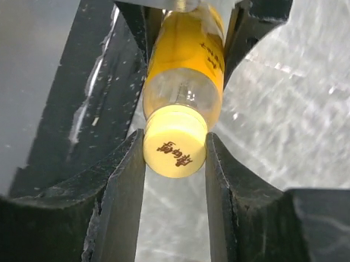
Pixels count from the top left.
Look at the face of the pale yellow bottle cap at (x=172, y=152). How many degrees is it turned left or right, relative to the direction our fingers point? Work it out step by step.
Normal (right, down, forward): x=0.03, y=0.51, z=-0.86
Fingers: x=0.03, y=-0.82, z=0.57
Result: Right by 4 degrees.

